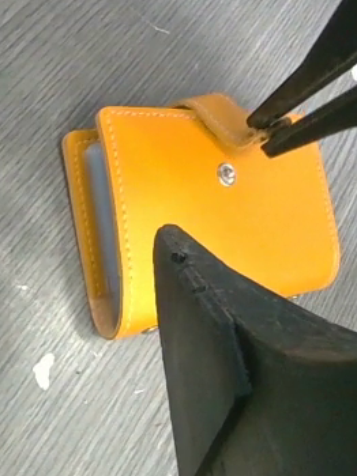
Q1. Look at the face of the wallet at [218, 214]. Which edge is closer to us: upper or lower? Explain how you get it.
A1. Normal (right, down, forward): [0.64, -0.10, -0.76]
Result: Lower.

